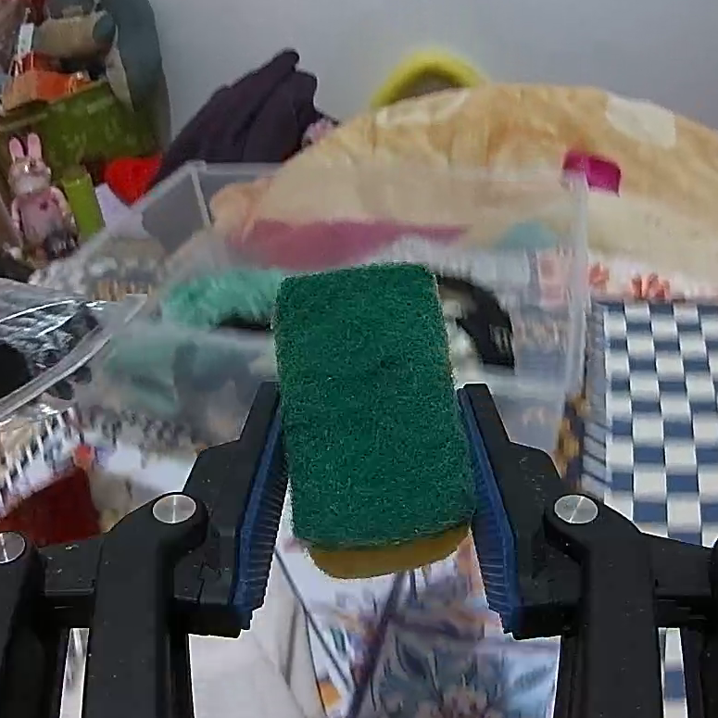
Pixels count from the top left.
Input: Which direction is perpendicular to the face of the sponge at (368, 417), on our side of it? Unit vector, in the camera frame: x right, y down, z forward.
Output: [-0.01, -0.39, -0.92]
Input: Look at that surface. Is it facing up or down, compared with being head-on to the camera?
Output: Up.
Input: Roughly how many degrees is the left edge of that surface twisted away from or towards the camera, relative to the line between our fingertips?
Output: 0 degrees.
